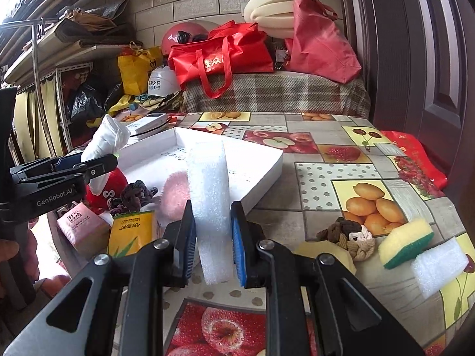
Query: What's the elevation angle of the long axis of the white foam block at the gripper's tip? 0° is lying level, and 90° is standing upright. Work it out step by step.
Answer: Ends: upper (206, 142); lower (219, 283)
Axis, lower to upper (right, down, forward): (-0.05, -0.94, -0.32)
Up: (-0.02, -0.83, -0.56)
Result: 75°
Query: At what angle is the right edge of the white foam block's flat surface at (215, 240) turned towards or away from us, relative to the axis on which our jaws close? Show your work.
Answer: Normal (right, down, forward): (0.16, 0.34, -0.93)
Line between the fingertips: (0.99, 0.00, 0.12)
Result: 3° away
